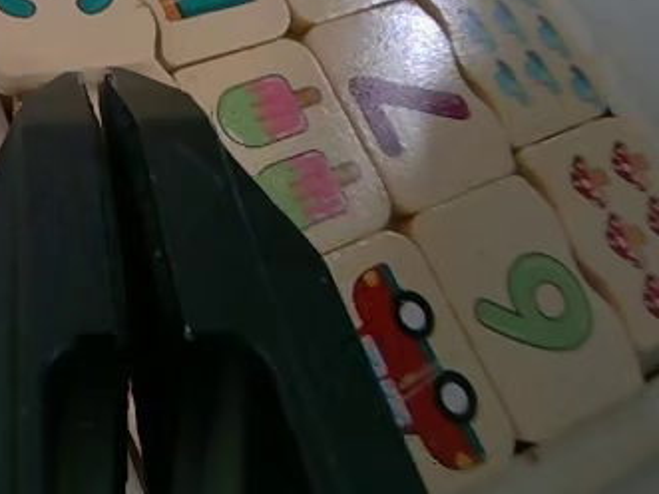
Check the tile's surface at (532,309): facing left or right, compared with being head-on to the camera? Right.
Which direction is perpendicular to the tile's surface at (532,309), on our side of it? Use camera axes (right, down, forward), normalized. [0.52, -0.20, -0.83]
